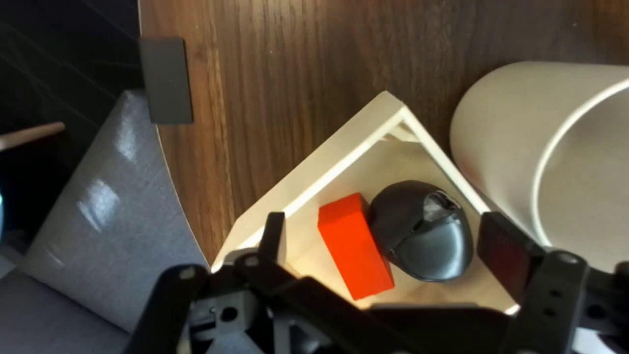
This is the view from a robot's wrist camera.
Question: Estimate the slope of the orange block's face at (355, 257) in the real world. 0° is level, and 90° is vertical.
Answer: 6°

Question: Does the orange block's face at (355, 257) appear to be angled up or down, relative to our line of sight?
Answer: Down

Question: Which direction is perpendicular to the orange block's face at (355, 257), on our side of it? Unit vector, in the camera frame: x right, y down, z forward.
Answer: (-0.12, 0.26, -0.96)

